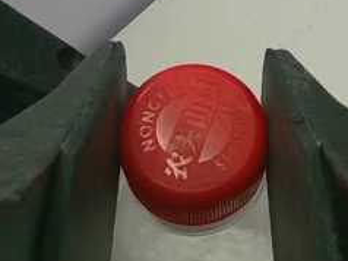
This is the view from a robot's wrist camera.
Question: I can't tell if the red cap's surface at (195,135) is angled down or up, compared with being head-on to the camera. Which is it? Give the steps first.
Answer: Normal (right, down, forward): [-0.11, -0.38, -0.92]
Result: Up.

